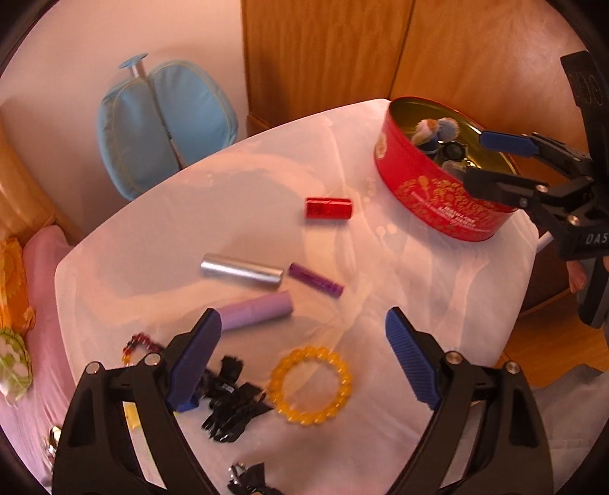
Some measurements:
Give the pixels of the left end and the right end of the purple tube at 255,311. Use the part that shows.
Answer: 218,321 and 292,301
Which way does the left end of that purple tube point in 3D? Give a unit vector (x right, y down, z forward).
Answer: (-0.94, 0.26, -0.22)
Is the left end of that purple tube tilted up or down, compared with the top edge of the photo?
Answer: Down
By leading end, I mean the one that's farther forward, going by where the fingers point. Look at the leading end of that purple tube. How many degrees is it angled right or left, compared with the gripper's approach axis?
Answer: 75° right
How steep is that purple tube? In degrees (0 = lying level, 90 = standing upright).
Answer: 1°
